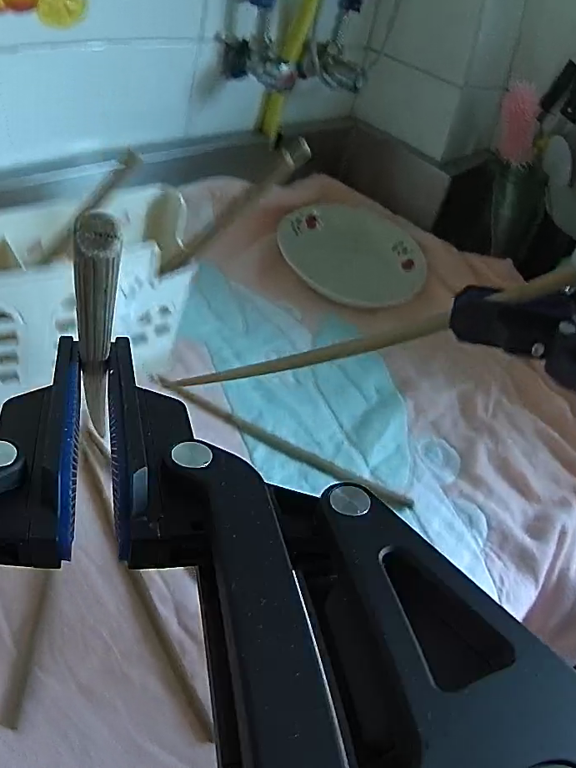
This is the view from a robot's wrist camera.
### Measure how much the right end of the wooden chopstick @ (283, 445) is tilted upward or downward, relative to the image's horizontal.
Down by 26 deg.

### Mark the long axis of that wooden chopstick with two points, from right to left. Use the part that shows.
(413, 505) and (154, 378)

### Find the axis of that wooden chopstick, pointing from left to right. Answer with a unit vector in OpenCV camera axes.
x=0.90, y=0.44, z=-0.03

